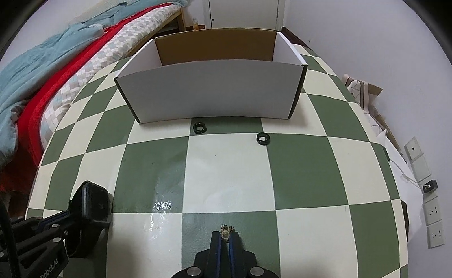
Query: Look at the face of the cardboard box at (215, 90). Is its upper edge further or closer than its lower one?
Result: Closer
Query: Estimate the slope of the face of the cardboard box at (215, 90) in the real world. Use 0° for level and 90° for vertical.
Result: 90°
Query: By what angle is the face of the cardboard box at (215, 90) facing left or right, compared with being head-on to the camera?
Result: 4° left
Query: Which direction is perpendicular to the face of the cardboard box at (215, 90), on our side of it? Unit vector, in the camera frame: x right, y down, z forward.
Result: [-0.02, 0.77, -0.63]
